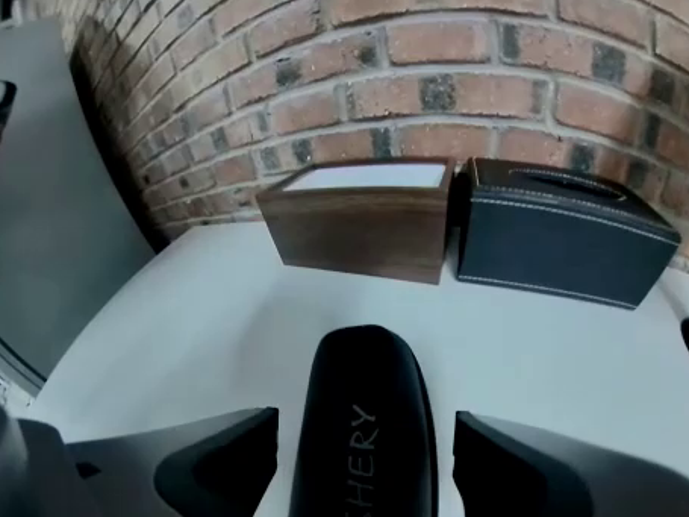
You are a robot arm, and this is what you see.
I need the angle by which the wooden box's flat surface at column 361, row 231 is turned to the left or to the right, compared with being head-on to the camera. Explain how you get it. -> Normal (right, down, forward): (-0.41, 0.57, -0.71)
Result: Left by 24°.
